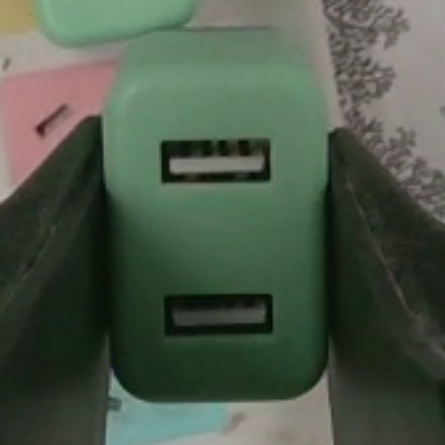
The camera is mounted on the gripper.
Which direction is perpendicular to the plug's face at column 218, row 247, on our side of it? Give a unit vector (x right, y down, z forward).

x=0.09, y=0.28, z=-0.96

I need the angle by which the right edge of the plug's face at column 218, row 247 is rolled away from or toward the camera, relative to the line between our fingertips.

Away by 6°

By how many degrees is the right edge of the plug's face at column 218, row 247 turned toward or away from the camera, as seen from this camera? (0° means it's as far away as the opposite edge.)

Away by 5°

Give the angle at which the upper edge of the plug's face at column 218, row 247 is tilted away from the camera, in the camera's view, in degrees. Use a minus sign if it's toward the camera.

-17

